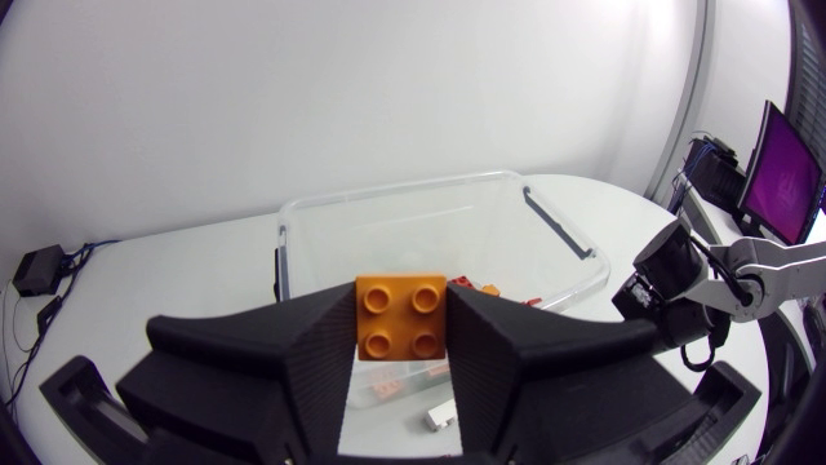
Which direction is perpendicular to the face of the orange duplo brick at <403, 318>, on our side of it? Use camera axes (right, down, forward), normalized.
x=0.05, y=-0.04, z=-1.00
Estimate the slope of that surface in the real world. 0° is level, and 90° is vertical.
47°
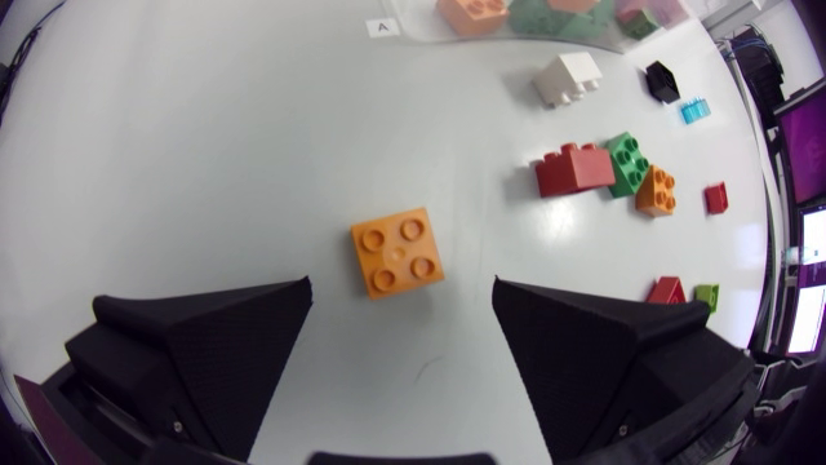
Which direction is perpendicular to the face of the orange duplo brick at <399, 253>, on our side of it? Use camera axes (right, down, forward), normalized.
x=0.17, y=-0.03, z=-0.98
